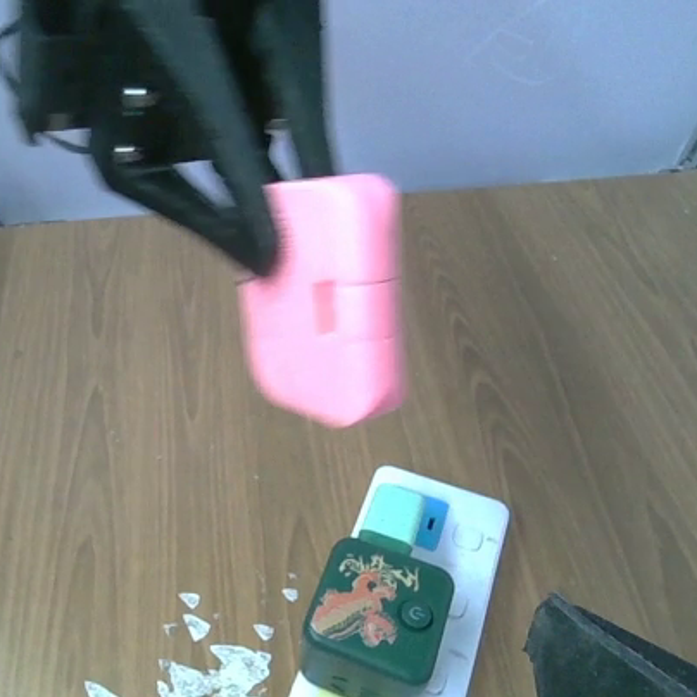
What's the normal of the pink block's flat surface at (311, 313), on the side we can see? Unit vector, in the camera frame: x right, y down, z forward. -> x=-0.71, y=0.21, z=-0.67
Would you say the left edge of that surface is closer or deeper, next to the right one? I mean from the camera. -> Deeper
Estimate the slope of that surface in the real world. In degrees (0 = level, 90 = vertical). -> 74°
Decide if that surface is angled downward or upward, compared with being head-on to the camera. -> Down
